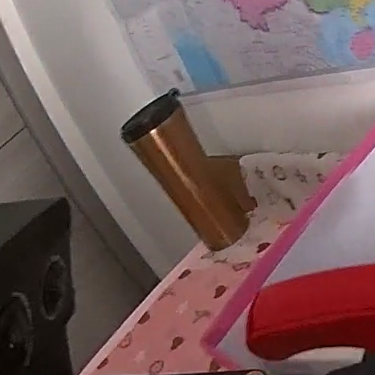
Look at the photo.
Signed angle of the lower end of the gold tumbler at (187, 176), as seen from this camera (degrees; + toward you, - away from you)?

-21

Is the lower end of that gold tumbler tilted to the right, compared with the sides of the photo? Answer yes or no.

Yes

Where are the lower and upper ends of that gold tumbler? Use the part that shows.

(234, 243) and (143, 107)

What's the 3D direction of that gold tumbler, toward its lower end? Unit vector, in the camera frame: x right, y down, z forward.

(0.55, 0.75, 0.37)

